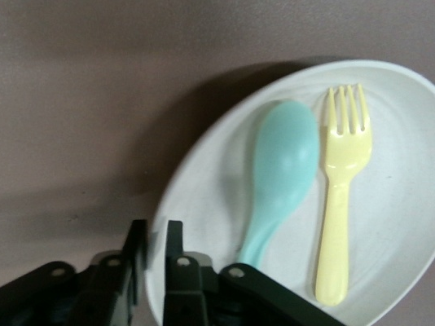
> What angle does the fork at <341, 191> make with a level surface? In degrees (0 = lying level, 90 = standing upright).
2°
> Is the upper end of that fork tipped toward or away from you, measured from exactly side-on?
toward
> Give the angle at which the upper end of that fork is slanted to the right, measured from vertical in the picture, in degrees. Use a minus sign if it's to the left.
7
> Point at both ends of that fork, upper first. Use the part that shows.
<354, 84> and <327, 305>
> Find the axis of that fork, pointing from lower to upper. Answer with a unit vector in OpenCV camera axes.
(-0.05, -0.87, -0.49)
